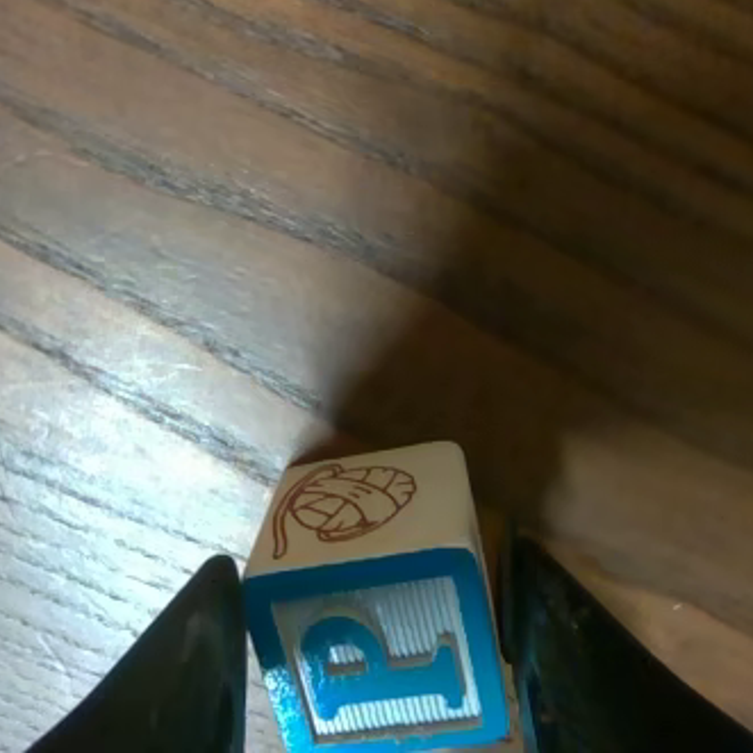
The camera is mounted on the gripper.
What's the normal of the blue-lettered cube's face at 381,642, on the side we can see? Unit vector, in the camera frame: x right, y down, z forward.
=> [0.00, 0.23, -0.97]
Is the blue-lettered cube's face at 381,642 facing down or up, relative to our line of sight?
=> Down.
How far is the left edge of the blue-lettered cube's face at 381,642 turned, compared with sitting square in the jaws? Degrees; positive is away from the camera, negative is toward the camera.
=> 1
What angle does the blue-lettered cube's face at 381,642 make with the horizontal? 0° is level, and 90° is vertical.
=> 7°.
